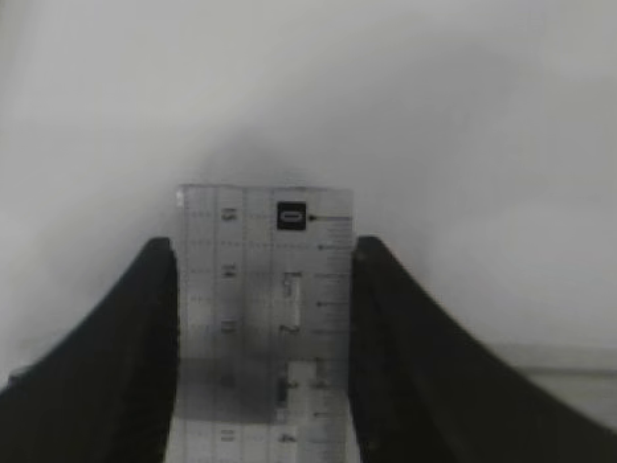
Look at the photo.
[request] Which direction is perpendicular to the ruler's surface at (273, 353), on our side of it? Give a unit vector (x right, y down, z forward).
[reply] x=-0.01, y=0.28, z=-0.96
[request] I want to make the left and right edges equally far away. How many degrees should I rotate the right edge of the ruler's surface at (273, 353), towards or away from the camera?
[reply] Turn it 4 degrees away from the camera.
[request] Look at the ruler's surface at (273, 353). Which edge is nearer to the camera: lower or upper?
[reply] Upper.
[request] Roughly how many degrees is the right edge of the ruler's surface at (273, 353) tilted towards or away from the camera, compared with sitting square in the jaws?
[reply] 6 degrees towards.
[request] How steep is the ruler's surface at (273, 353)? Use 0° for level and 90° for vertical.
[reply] 2 degrees.
